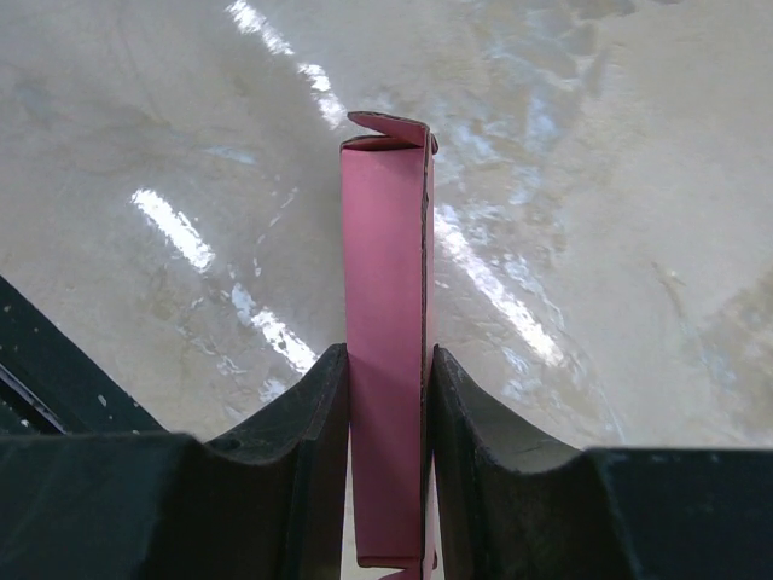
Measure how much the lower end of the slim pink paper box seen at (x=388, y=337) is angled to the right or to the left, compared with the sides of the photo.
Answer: Right by 2 degrees
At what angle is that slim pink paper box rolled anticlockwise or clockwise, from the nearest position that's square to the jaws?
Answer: Anticlockwise by 2 degrees
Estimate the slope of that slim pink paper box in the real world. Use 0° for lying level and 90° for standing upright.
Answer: 1 degree
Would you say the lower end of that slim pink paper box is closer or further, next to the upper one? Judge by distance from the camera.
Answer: Further
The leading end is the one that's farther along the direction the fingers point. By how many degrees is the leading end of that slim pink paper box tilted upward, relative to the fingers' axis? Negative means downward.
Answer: 46
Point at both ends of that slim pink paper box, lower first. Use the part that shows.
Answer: (x=395, y=578) and (x=382, y=112)
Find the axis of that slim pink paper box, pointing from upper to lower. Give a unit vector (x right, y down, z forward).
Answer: x=0.03, y=1.00, z=0.09
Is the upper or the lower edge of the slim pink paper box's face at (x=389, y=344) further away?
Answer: Lower
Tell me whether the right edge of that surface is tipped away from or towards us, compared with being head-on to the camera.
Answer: Towards
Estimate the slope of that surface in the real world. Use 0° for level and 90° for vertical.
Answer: 12 degrees
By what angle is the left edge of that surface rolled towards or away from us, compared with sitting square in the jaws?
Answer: Away by 8 degrees
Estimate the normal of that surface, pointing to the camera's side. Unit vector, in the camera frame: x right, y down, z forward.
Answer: x=-0.15, y=0.09, z=-0.98
